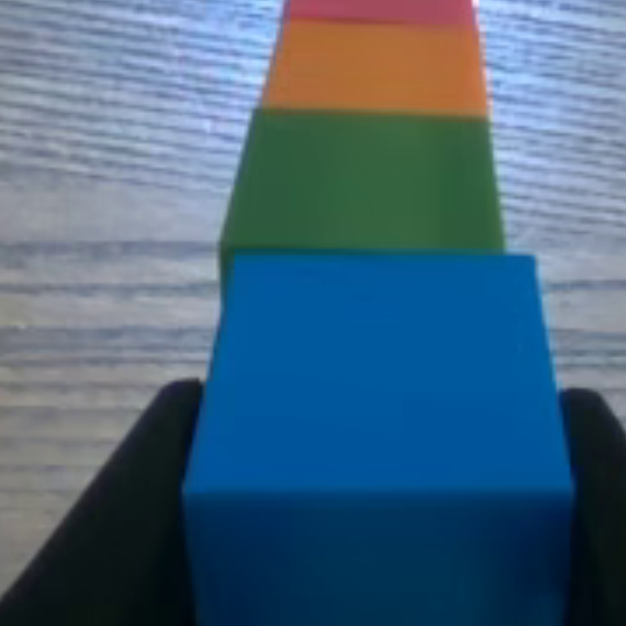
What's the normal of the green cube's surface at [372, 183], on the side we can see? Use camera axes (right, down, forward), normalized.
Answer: x=0.05, y=-0.72, z=-0.69
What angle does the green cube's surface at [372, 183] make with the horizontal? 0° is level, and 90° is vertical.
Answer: 83 degrees.
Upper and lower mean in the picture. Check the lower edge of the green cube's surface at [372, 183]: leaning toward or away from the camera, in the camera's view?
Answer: Toward.
